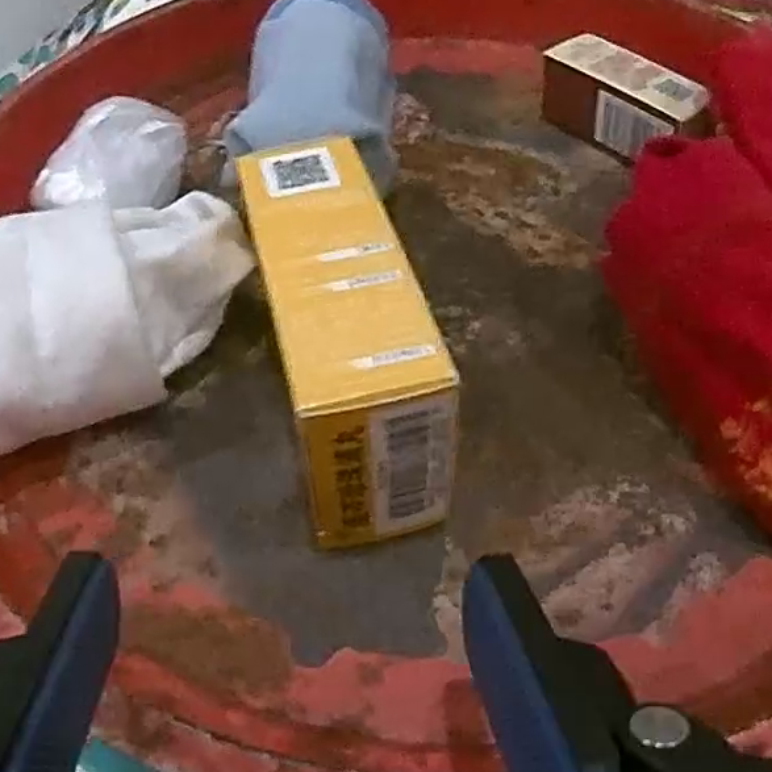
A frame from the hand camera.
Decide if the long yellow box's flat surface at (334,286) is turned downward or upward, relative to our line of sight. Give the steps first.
Normal (right, down, forward): x=-0.03, y=-0.64, z=-0.77
Result: Up
